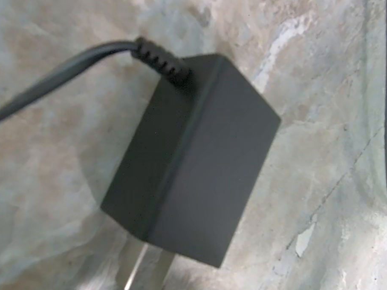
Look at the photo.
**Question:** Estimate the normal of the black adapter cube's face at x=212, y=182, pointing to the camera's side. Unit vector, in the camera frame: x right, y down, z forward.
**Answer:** (0.64, 0.13, -0.76)

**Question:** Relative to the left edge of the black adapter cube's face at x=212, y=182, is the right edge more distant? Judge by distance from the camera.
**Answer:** yes

